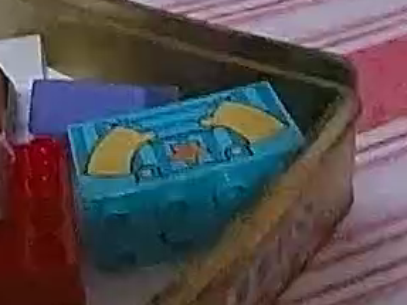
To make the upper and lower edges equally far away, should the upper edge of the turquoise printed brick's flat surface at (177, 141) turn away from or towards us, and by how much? turn it towards us by 52 deg
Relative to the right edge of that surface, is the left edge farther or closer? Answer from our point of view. farther
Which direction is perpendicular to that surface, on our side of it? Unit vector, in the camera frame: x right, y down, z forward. [-0.10, -0.78, -0.62]
